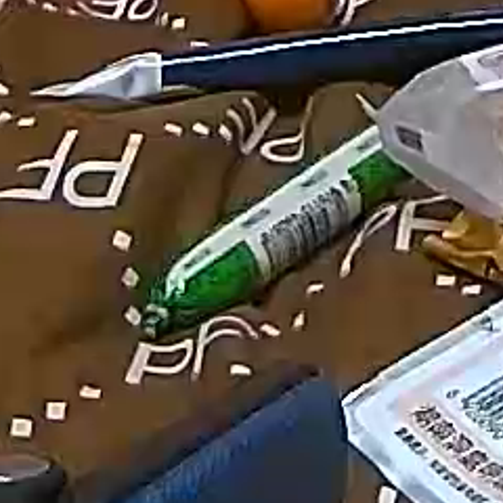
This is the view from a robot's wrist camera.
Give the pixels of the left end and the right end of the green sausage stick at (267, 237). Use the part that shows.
(142, 324) and (393, 150)
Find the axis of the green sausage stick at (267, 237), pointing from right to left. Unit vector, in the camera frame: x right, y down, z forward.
[-0.73, 0.50, -0.47]
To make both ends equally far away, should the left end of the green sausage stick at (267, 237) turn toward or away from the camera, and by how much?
turn it away from the camera by 29°
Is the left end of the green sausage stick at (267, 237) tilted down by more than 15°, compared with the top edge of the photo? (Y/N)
Y
